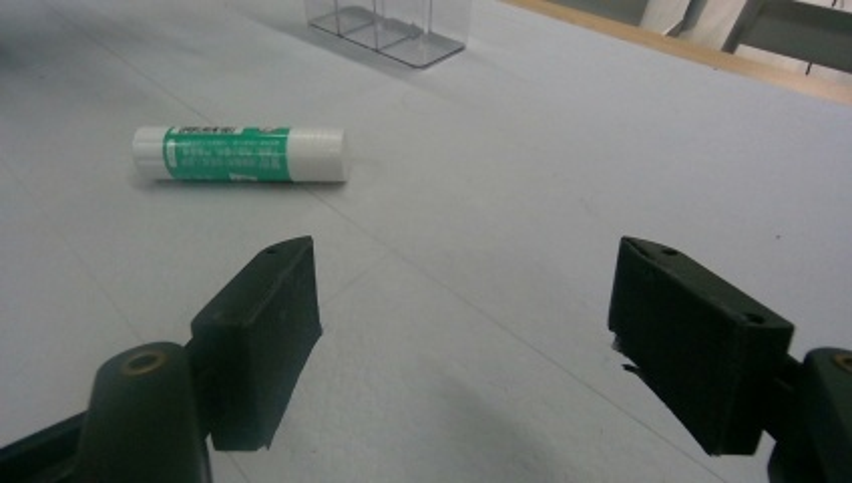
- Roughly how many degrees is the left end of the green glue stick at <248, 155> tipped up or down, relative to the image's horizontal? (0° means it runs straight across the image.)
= Up by 1°
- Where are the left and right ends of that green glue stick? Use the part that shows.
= <134, 152> and <346, 158>
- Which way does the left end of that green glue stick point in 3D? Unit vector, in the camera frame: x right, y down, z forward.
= x=-1.00, y=-0.02, z=-0.04
